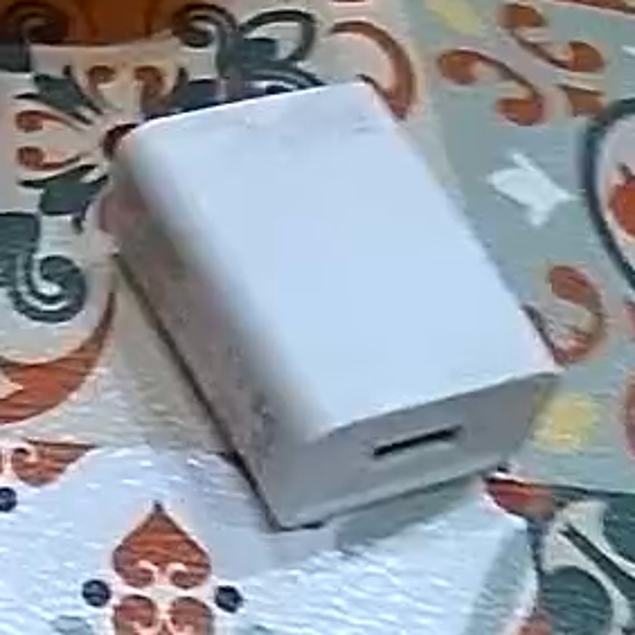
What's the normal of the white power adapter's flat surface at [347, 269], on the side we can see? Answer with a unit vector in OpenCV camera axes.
x=0.20, y=-0.58, z=-0.79
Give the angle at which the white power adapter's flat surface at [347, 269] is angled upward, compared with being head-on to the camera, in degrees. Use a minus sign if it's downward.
38
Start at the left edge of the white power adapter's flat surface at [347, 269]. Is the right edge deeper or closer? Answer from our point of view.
Deeper.
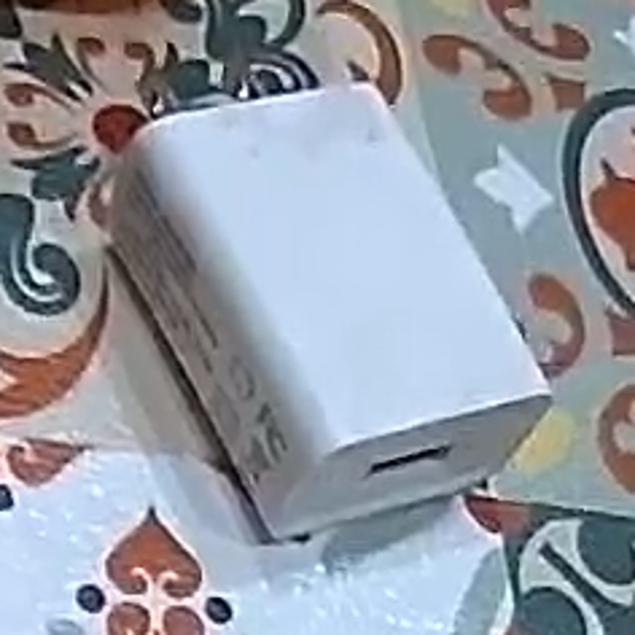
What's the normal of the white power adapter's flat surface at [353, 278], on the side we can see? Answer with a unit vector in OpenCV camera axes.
x=0.31, y=-0.55, z=-0.78
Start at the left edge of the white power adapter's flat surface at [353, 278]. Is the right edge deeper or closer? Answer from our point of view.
Deeper.
